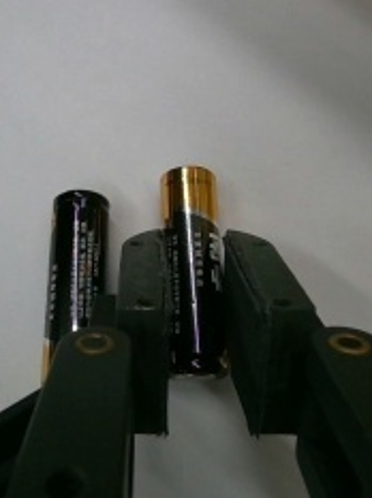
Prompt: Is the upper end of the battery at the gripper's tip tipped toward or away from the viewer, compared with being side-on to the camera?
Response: away

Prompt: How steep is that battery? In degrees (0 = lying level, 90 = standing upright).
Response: 6 deg

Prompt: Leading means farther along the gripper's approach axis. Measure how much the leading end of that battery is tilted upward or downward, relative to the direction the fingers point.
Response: up by 56 deg

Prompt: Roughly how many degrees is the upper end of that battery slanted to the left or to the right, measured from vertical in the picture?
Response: left by 4 deg

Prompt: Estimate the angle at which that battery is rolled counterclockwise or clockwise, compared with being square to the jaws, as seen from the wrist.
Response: CCW by 4 deg

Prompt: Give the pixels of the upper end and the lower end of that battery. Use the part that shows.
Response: [186, 167] and [201, 377]

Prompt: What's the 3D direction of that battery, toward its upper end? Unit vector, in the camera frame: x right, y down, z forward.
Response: x=-0.07, y=-0.96, z=0.26

